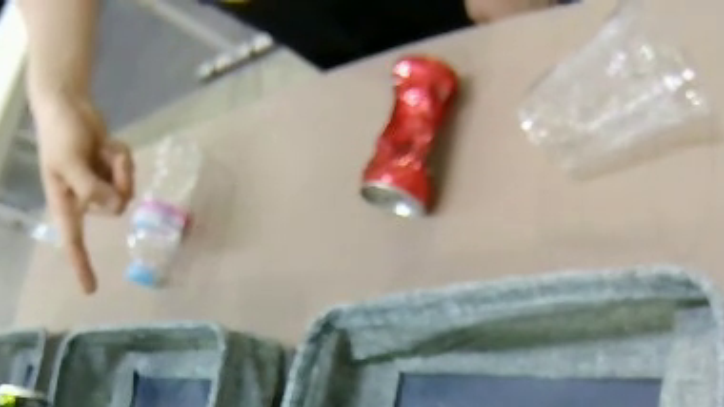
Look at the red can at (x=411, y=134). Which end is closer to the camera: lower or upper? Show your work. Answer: Ends: upper (x=431, y=58); lower (x=390, y=211)
Axis, lower to upper (right, down, forward): x=0.27, y=-0.91, z=0.31
Result: The lower end
